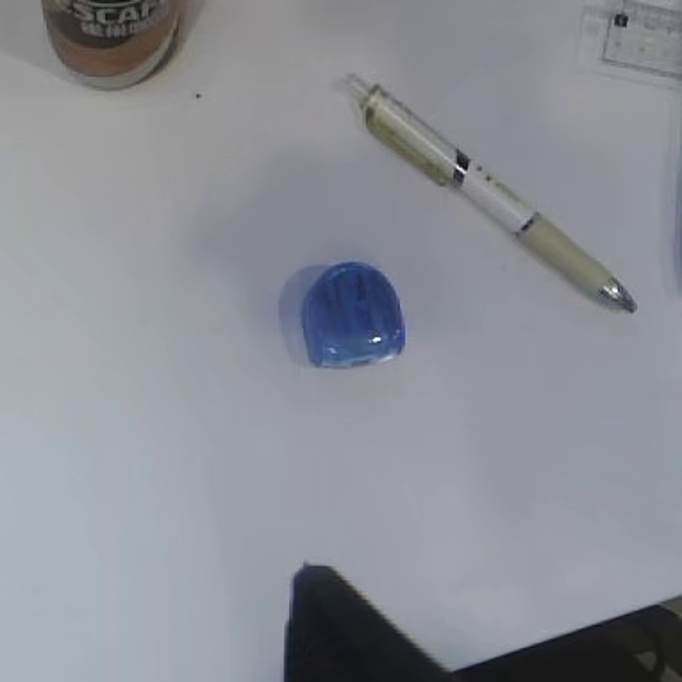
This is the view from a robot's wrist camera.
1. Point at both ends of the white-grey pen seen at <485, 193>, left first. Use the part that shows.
<344, 83> and <636, 310>
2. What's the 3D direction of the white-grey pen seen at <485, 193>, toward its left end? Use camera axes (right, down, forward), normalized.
[-0.76, -0.65, -0.04]
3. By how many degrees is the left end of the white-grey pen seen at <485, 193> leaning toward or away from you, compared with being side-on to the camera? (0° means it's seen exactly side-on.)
3° toward
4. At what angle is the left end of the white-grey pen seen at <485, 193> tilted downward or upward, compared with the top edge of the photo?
38° up
